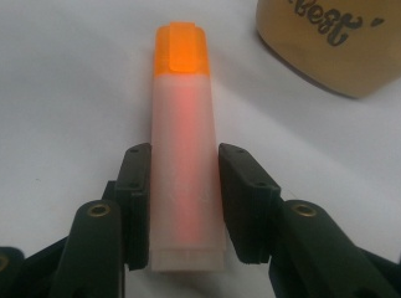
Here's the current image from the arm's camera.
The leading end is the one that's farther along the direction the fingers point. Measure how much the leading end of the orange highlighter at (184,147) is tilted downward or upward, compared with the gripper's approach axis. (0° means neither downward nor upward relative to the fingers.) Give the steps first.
Ends: upper (179,22); lower (189,271)
Axis, lower to upper (right, down, forward): (-0.06, -0.89, 0.46)
Fingers: (-0.16, -0.31, 0.94)
Result: 44 degrees upward

